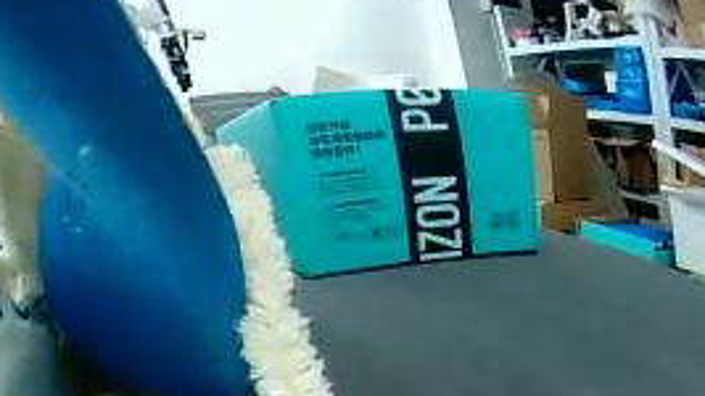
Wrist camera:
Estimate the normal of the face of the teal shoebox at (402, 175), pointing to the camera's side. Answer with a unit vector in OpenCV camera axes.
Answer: (0.34, 0.07, -0.94)
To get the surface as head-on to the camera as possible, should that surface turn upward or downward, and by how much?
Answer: Turn it upward by 2°
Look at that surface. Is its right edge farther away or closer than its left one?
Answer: Farther away
